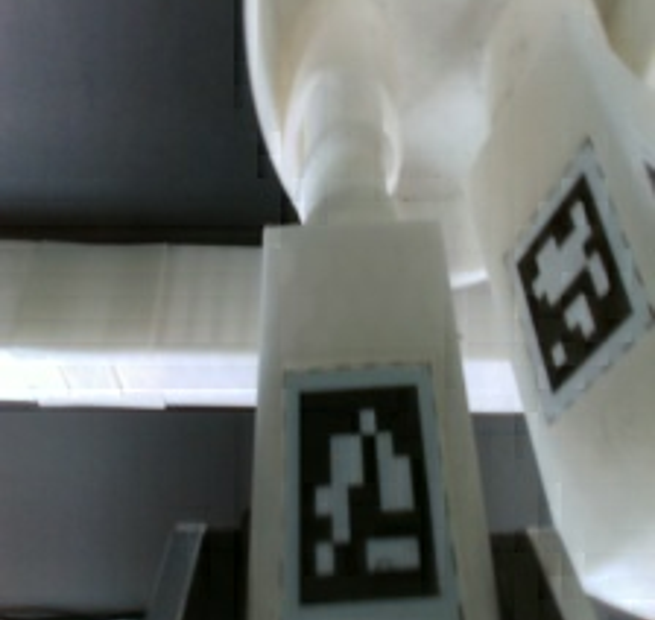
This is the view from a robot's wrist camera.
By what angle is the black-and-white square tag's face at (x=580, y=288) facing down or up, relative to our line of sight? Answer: Up by 9 deg.
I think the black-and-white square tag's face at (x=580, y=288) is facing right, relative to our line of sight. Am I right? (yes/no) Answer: No.
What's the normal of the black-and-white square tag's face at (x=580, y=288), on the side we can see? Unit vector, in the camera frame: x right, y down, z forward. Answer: [-0.84, -0.11, -0.53]
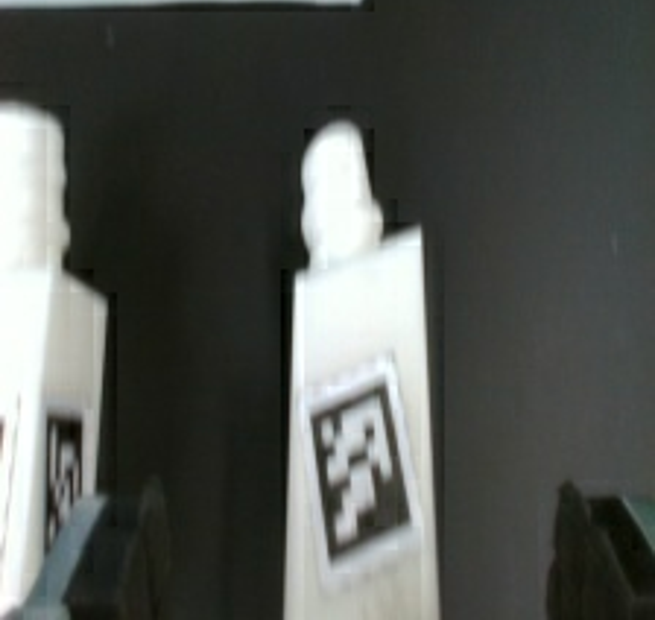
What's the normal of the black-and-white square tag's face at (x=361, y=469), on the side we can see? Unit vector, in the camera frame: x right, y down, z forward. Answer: [0.01, -0.41, -0.91]
